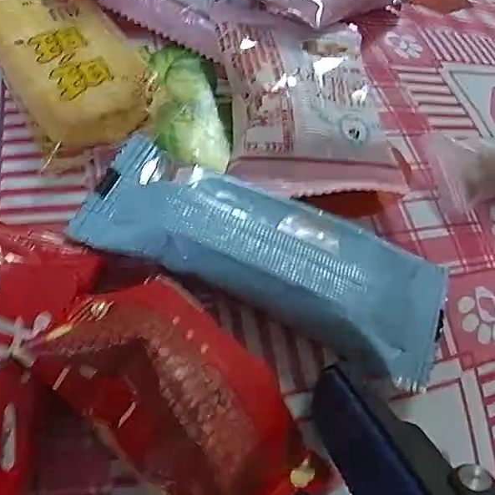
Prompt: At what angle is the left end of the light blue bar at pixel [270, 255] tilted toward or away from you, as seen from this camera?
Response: 6 degrees toward me

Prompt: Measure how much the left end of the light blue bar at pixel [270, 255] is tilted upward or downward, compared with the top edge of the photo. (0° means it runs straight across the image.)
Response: 24 degrees upward

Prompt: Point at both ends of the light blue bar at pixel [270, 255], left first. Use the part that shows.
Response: [88, 176] and [448, 337]

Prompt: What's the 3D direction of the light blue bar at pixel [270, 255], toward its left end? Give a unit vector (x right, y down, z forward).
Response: [-0.92, -0.40, -0.05]

